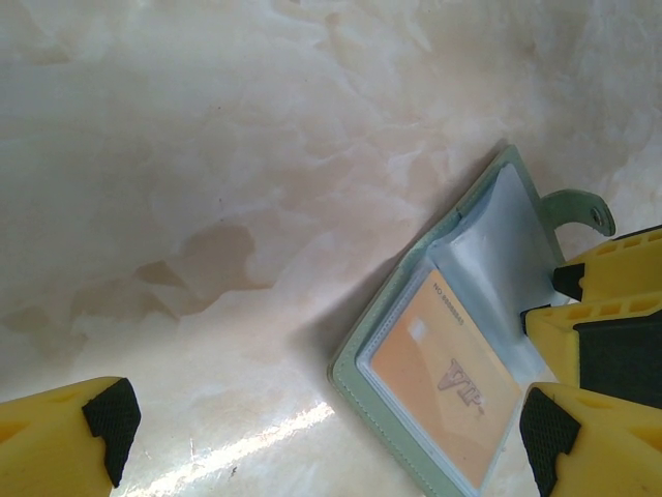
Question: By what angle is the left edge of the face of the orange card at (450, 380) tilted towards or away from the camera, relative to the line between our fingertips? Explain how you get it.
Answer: Normal (right, down, forward): (0.55, -0.09, -0.83)
Line between the fingertips: (1.00, 0.01, 0.01)
Result: 33 deg towards the camera

